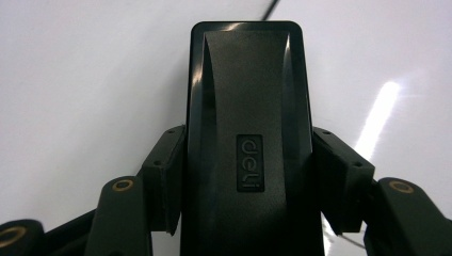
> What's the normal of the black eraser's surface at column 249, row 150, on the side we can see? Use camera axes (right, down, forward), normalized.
(0.00, -0.27, -0.96)
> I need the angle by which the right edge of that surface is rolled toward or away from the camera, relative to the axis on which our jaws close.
0°
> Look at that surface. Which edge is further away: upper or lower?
The upper edge
